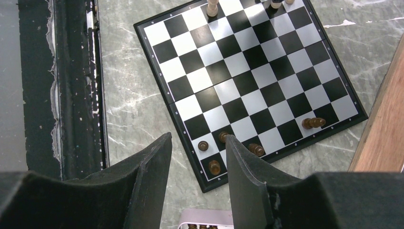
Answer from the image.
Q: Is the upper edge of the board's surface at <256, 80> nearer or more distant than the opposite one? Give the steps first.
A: Normal (right, down, forward): [0.00, -0.09, -1.00]
Result: More distant.
